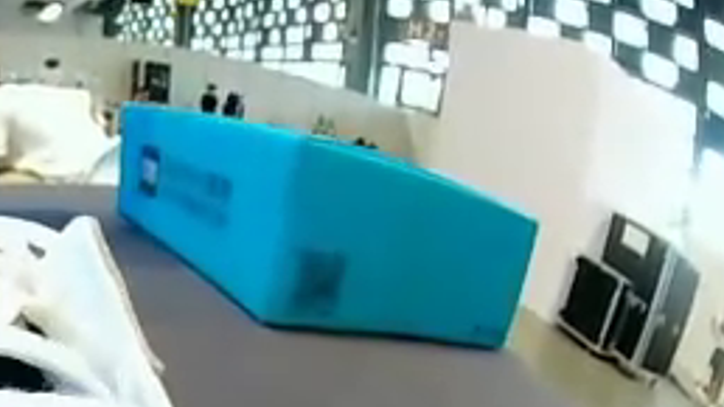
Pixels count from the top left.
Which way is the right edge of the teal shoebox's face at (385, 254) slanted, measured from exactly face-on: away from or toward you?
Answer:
Away from me
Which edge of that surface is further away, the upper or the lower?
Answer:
The lower edge
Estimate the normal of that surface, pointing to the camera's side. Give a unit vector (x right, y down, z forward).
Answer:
x=0.62, y=0.23, z=-0.75
